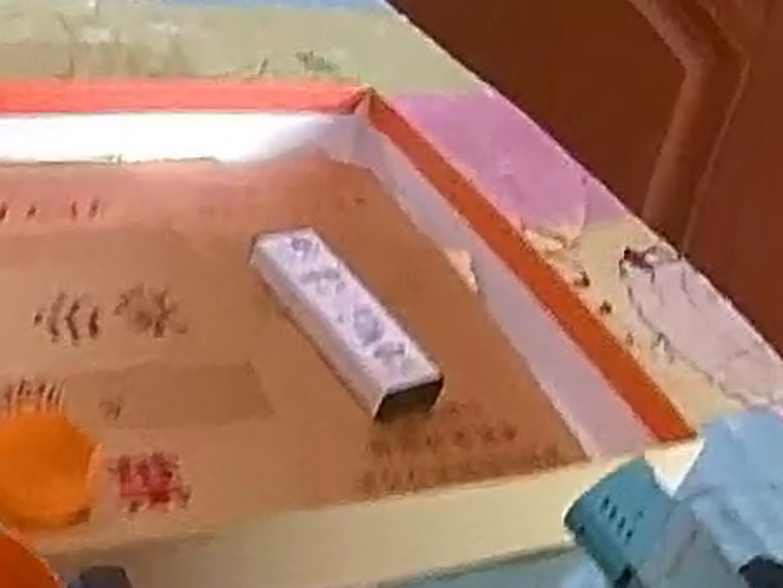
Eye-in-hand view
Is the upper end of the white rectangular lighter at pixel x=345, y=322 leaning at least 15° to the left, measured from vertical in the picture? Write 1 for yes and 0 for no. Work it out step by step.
Ends: upper x=266, y=230; lower x=421, y=415
Result: 1

